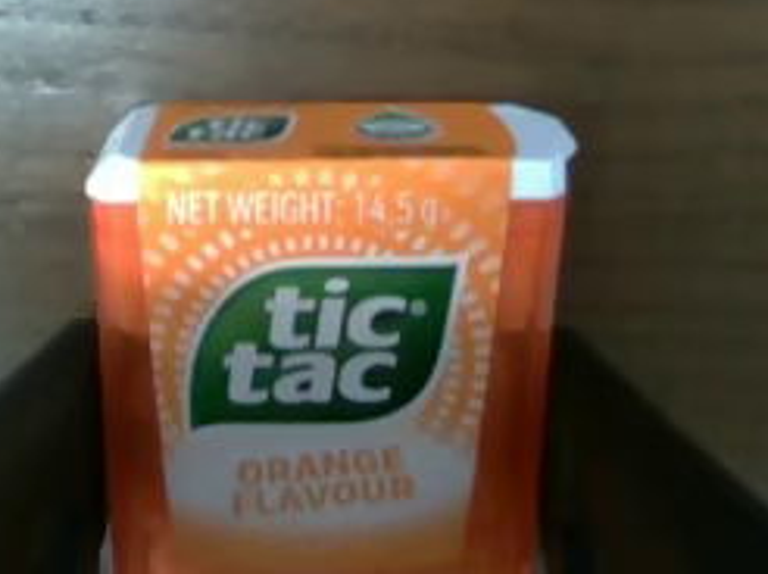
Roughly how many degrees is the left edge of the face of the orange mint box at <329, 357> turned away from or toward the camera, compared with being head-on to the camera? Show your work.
Normal (right, down, forward): (0.12, 0.37, -0.92)
Result: toward by 4 degrees
